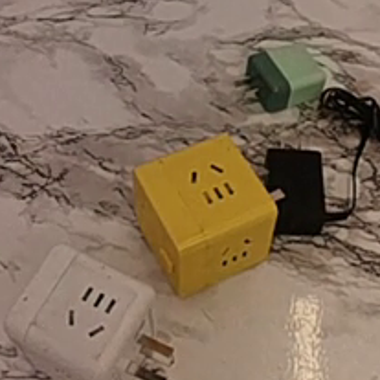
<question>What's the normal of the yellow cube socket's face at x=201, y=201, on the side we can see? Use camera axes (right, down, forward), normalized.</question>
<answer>[0.03, -0.53, -0.85]</answer>
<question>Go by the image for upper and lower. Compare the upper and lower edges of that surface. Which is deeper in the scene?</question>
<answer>Upper</answer>
